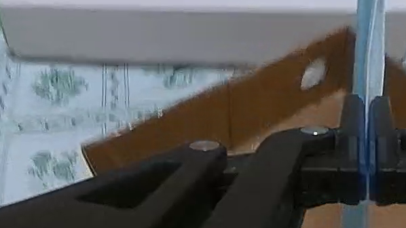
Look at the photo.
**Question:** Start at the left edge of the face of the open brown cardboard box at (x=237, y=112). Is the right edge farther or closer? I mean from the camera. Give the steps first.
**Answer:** Normal (right, down, forward): [0.53, 0.53, -0.66]
Result: Farther.

